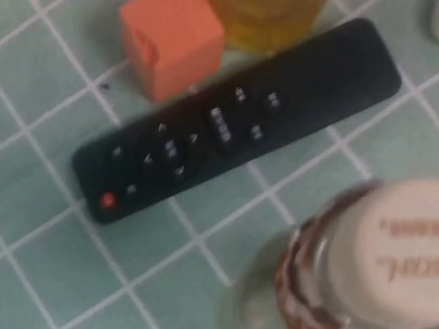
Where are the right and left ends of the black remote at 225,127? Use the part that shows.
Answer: 389,51 and 82,193
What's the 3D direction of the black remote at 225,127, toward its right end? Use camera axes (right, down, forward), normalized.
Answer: [0.89, -0.40, 0.22]
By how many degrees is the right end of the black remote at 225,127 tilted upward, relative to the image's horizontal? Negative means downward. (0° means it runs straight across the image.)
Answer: 25
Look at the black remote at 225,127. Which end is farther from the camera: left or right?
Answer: Right
